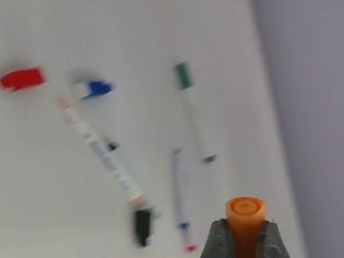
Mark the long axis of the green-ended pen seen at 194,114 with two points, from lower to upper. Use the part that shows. 209,162 and 179,63
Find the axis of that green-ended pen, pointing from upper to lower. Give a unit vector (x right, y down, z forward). [0.29, 0.96, -0.01]
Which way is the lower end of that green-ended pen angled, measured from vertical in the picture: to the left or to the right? Right.
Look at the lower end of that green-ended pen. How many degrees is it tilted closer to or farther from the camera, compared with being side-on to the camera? 2 degrees closer.
